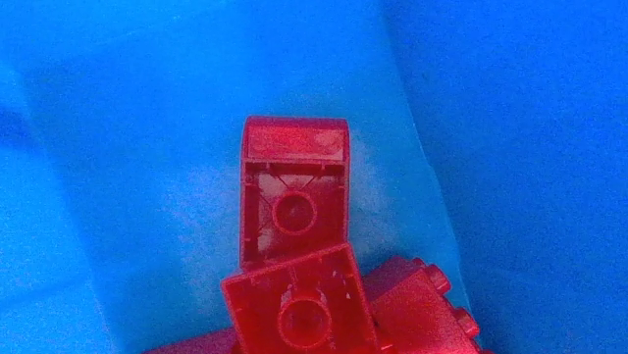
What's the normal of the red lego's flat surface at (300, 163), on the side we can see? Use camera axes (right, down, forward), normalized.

[0.02, -0.24, -0.97]

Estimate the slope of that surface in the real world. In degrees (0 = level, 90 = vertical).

10 degrees

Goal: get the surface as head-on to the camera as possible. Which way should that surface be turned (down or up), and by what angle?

turn it 16 degrees down

